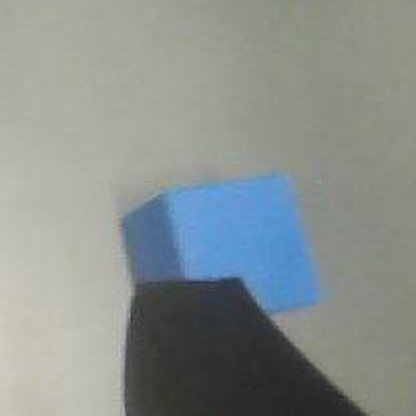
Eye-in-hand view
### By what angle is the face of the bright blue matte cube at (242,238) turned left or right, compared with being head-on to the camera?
32 degrees right

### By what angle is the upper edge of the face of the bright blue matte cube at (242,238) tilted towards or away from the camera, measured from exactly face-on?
11 degrees away

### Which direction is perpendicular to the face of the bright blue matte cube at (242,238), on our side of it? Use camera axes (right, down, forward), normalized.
x=0.50, y=-0.18, z=-0.84

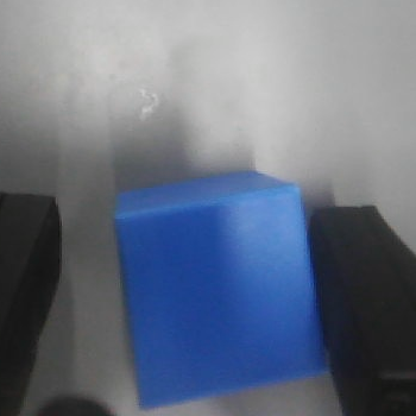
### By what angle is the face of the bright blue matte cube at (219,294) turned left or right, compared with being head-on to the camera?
10 degrees right

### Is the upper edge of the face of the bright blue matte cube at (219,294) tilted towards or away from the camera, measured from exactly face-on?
Towards

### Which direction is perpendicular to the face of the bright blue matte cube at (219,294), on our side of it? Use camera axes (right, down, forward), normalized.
x=0.16, y=0.11, z=-0.98

